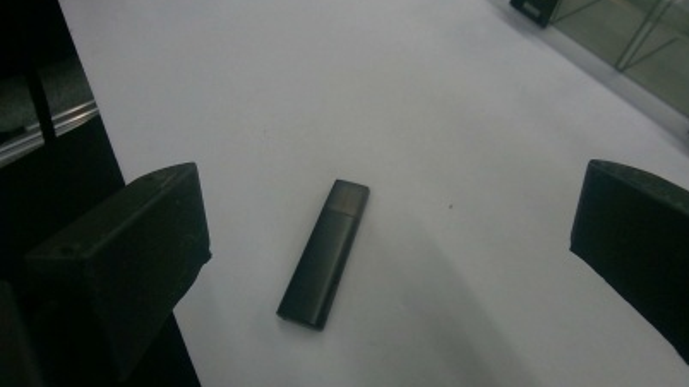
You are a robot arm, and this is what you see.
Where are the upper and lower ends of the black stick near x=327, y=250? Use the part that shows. x=355, y=182 and x=298, y=324
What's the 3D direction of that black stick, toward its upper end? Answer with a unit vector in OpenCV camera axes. x=0.34, y=-0.83, z=0.45
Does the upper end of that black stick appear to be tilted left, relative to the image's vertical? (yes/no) no
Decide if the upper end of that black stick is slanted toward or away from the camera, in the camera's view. away
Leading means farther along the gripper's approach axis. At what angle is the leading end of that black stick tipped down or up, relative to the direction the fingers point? up by 41 deg
